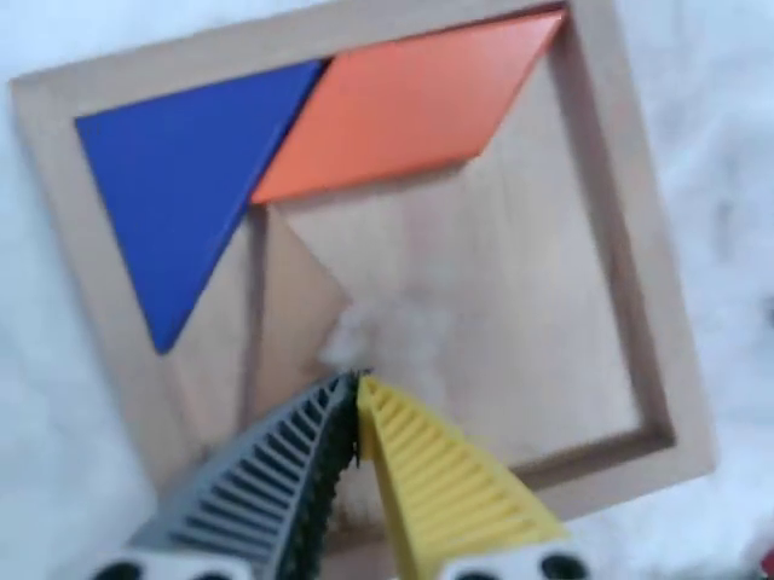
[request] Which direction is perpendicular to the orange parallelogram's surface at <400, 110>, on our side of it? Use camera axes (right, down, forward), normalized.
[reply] (0.09, 0.16, -0.98)
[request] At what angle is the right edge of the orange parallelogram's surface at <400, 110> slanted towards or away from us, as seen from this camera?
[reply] away by 7 deg
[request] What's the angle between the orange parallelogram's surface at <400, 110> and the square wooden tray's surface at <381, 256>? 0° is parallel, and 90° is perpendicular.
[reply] 4 deg
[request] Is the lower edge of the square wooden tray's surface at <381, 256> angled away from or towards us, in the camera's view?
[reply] away
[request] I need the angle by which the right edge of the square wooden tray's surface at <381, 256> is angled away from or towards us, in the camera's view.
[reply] away by 7 deg
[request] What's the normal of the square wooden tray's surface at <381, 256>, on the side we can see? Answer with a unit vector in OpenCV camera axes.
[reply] (0.14, 0.21, -0.97)
